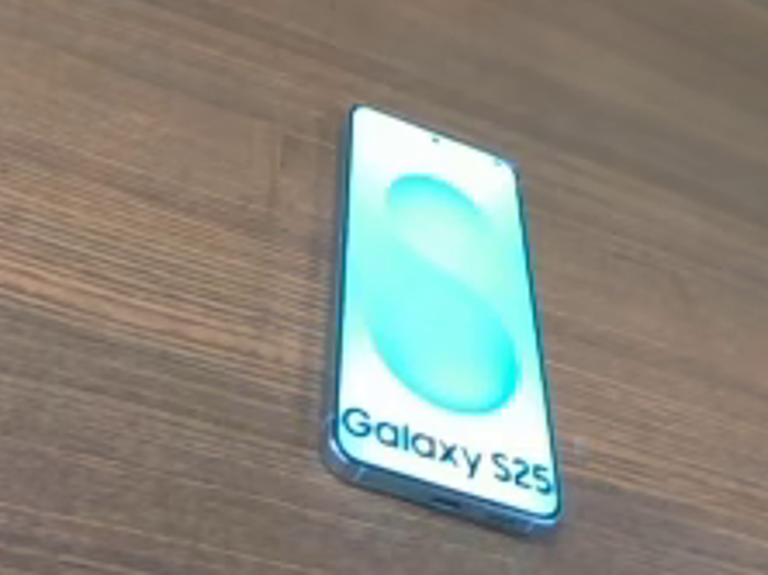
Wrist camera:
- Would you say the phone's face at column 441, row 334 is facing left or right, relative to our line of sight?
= Right.
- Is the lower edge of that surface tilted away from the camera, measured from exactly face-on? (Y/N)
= N
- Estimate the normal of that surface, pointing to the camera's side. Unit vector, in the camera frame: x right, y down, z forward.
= x=0.44, y=-0.61, z=-0.66
